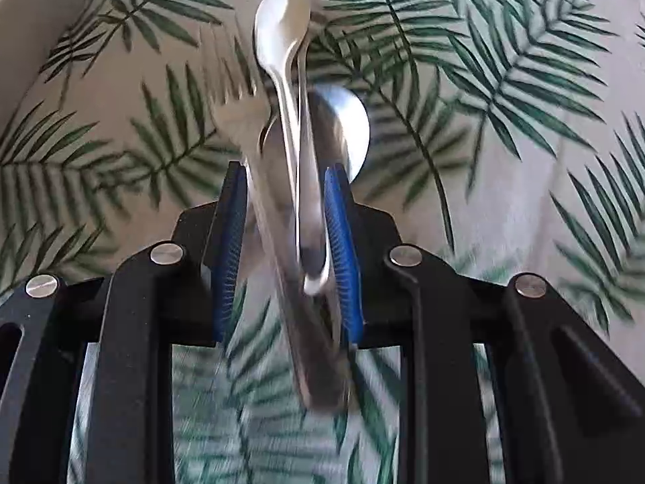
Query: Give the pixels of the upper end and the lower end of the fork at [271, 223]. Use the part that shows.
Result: [218, 26] and [332, 413]
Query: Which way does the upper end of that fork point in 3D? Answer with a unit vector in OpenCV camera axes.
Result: [-0.31, -0.93, 0.19]
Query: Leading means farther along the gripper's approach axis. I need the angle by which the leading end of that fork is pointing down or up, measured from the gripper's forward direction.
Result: 39 deg up.
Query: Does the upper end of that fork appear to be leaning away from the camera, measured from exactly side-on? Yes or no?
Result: Yes.
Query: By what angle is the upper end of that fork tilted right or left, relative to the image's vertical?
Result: 16 deg left.
